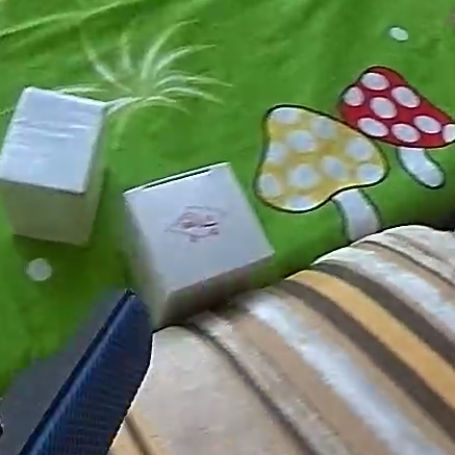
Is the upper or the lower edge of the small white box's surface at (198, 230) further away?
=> The upper edge.
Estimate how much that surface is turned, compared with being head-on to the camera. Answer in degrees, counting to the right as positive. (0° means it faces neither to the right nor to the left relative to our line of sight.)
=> 11
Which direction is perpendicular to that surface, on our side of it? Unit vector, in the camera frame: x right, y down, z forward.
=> (0.21, -0.40, -0.89)
